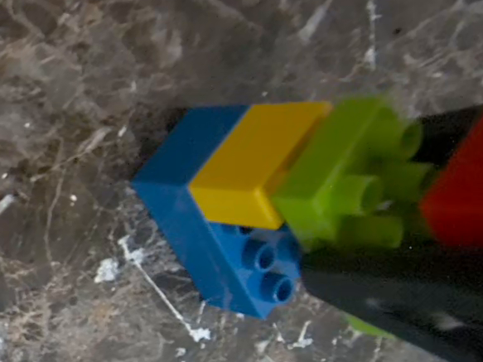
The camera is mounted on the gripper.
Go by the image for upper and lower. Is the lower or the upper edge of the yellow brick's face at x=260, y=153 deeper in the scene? upper
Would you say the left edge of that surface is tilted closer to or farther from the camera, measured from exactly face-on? farther
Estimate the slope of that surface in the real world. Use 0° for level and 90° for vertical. 88 degrees
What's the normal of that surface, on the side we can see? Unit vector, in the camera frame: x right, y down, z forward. (-0.30, -0.67, -0.68)
